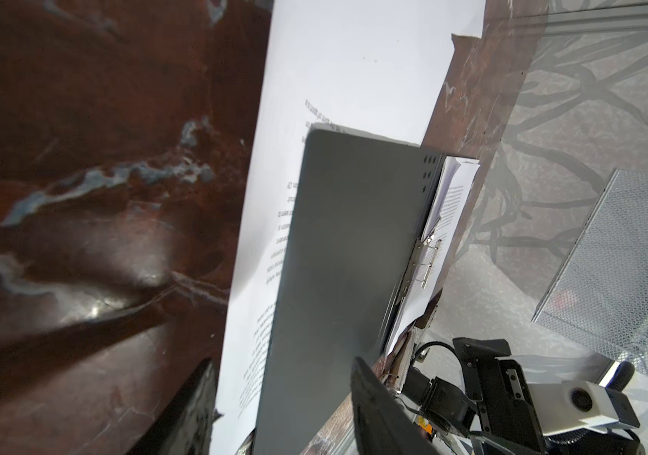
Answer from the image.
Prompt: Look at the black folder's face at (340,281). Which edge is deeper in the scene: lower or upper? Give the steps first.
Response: Normal (right, down, forward): (0.79, 0.35, -0.50)
Result: Lower

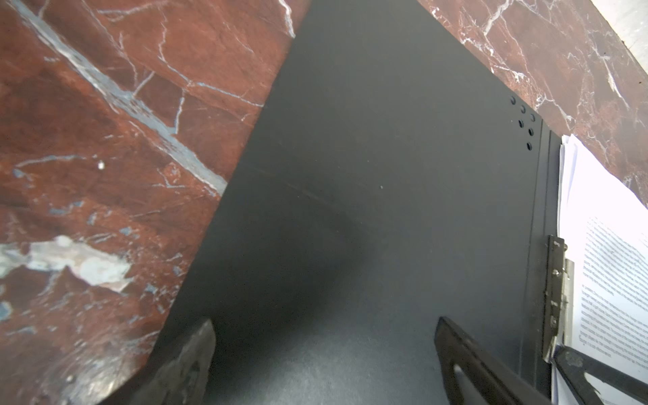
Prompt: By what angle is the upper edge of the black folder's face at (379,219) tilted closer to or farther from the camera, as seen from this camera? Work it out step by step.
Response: Normal (right, down, forward): (0.38, -0.13, -0.92)
Result: Farther by 5°

